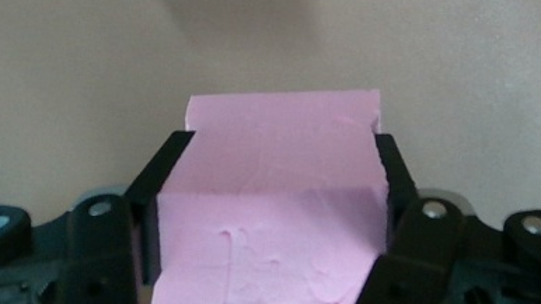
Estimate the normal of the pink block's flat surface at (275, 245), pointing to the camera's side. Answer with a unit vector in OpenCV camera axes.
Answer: [-0.03, 0.43, -0.90]
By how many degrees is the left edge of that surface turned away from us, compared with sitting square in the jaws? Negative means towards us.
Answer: -3
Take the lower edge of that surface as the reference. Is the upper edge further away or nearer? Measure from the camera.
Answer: Nearer.
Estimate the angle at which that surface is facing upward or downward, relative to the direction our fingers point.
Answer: 3 degrees down.
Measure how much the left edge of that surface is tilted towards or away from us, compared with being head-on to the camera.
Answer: 1 degree away.
